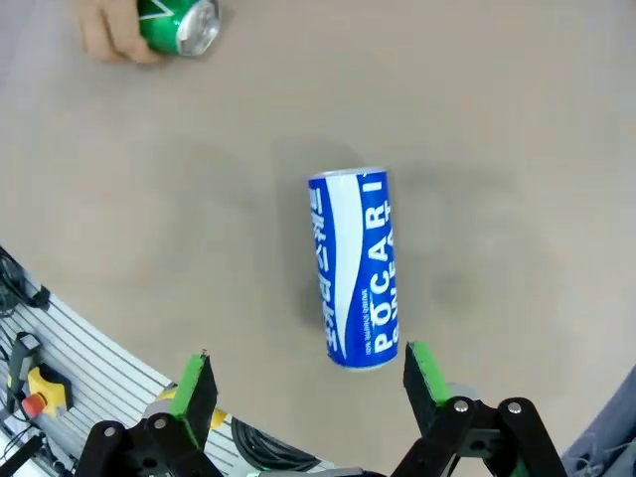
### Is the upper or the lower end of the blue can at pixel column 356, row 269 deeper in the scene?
Lower.

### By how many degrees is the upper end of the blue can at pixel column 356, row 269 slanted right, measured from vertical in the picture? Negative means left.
-6

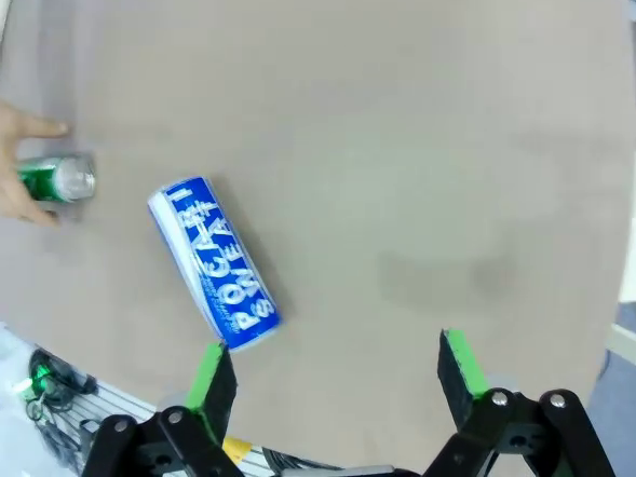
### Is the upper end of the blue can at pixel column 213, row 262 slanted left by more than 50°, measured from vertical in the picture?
No.

